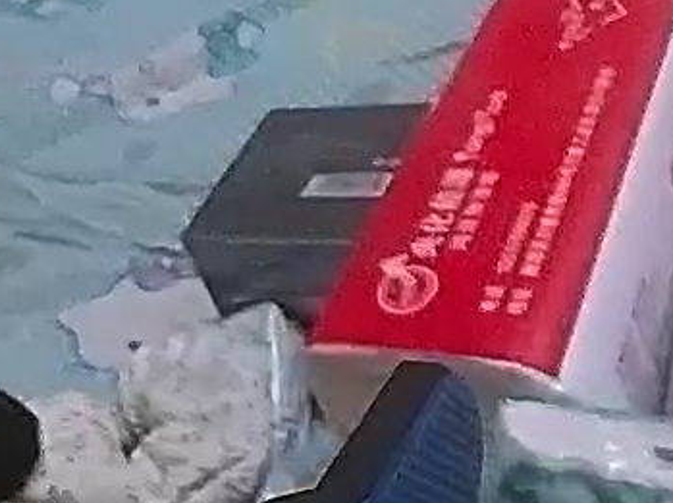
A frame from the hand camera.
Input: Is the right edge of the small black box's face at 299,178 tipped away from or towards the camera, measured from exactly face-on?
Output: towards
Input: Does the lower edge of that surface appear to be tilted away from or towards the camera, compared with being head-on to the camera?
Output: towards
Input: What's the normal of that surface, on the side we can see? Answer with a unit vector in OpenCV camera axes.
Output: [-0.34, -0.73, -0.59]
